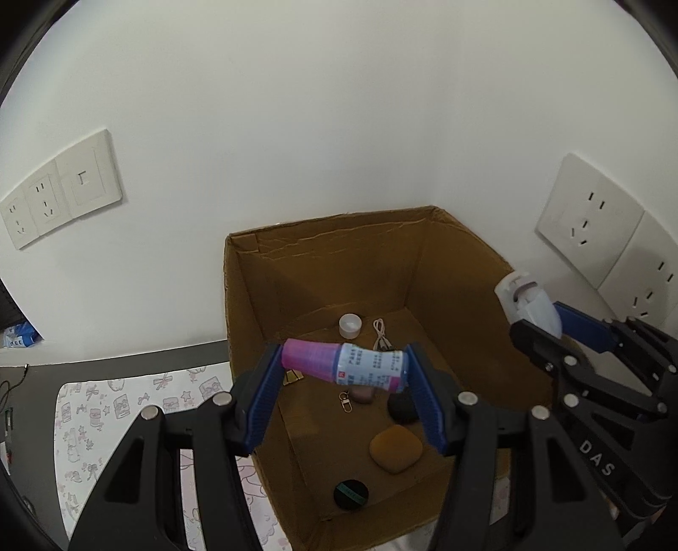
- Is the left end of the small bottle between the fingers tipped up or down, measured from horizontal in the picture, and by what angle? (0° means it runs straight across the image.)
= up by 11°
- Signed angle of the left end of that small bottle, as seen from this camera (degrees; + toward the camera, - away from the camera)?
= -13
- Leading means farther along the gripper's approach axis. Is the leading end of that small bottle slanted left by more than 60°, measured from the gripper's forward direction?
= yep
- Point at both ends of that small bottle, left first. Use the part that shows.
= (x=282, y=350) and (x=407, y=375)
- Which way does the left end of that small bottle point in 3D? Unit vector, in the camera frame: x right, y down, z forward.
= (-0.95, -0.11, 0.29)
